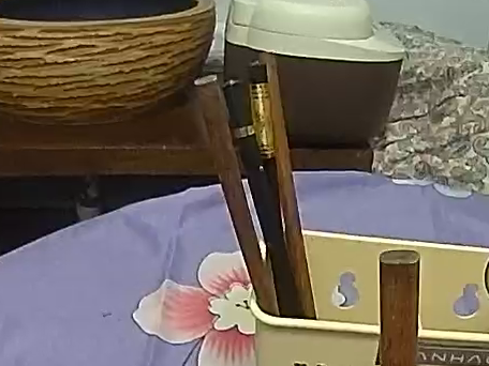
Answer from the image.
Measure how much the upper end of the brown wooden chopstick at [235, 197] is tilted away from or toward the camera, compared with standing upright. 1 deg toward
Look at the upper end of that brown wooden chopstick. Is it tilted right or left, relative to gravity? left
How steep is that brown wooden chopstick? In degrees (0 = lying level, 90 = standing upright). 72 deg
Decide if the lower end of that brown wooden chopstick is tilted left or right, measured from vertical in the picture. right
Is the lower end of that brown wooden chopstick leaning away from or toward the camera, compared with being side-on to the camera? away
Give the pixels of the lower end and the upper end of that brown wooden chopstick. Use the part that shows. [272, 316] and [202, 77]
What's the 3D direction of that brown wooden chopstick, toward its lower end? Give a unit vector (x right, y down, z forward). x=0.25, y=0.87, z=0.42
